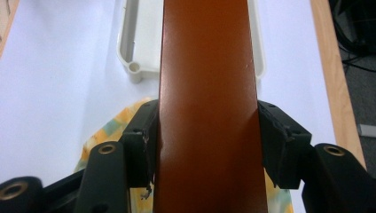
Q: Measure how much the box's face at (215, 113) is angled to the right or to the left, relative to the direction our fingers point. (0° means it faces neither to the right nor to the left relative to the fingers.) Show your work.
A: Normal (right, down, forward): [0.04, -0.27, -0.96]
Fingers: [-0.01, -0.30, 0.96]
Result: Right by 2°.
